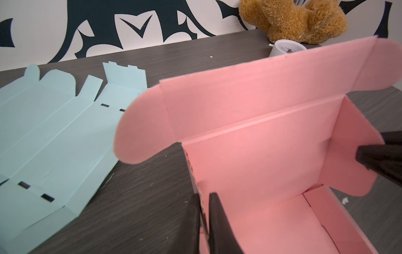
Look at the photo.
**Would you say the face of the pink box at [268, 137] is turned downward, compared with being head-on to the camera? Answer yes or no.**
Yes.

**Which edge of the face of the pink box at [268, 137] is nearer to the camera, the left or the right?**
The left edge.

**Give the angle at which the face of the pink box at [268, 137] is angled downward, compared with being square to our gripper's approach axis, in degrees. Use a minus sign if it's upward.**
5

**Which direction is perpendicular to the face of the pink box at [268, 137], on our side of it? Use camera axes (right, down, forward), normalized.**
x=0.26, y=0.54, z=-0.80

